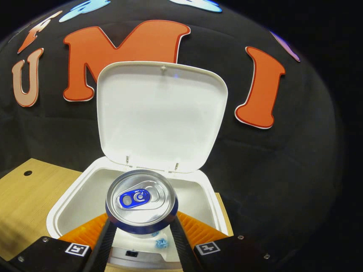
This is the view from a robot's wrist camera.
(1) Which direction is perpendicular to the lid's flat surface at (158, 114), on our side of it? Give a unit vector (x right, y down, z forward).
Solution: x=0.05, y=0.39, z=-0.92
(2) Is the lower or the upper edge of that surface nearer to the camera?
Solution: the upper edge
